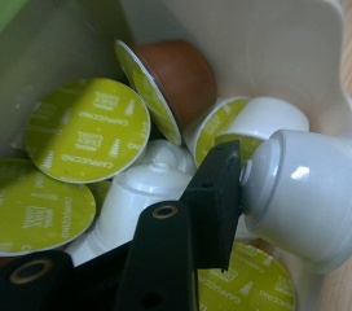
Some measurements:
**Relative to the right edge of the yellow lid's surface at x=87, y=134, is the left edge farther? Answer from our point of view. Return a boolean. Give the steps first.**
Normal (right, down, forward): x=-0.17, y=-0.34, z=-0.92
Result: True

